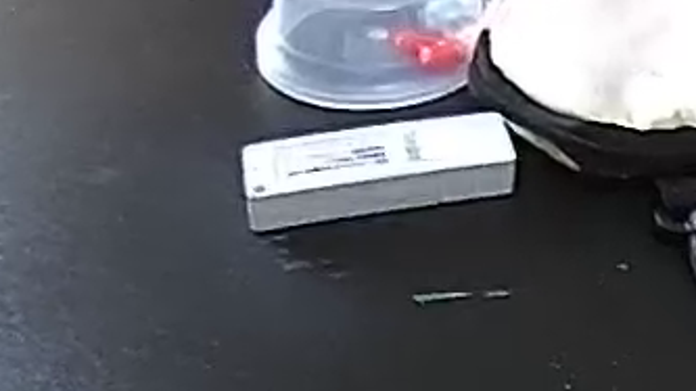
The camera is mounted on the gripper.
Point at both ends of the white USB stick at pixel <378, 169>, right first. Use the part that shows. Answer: <513, 151> and <244, 192>
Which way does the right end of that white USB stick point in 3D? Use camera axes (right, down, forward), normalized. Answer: (0.99, -0.13, 0.07)
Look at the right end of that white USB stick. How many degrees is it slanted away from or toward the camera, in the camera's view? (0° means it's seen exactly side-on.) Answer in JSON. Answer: {"direction": "away", "degrees": 6}
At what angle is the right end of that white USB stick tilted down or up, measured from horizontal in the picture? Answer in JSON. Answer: {"direction": "up", "degrees": 9}
